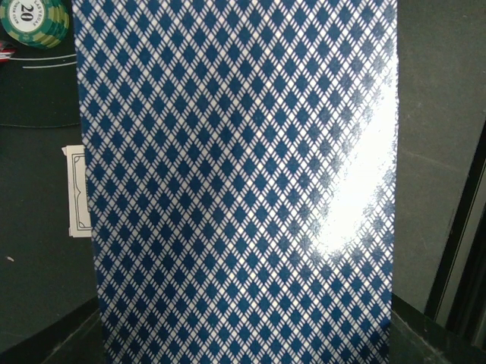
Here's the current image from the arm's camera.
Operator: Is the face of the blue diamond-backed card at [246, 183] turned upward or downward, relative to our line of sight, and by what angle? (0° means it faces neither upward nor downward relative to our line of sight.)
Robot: 7 degrees down
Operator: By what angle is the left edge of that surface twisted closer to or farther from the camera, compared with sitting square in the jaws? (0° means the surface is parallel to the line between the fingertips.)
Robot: 1 degree farther
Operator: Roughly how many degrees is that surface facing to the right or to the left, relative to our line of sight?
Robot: 1 degree left
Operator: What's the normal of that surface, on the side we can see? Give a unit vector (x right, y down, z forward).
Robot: [-0.04, 0.11, -0.99]
